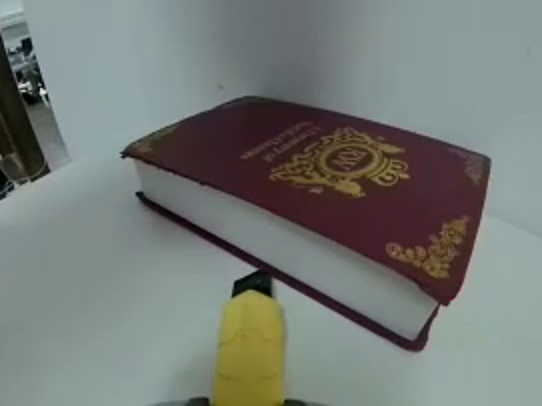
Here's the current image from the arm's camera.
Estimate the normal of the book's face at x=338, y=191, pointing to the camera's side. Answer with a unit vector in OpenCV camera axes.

[-0.02, -0.82, -0.57]

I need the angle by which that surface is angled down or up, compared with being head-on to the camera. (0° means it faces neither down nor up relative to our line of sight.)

Up by 58°.

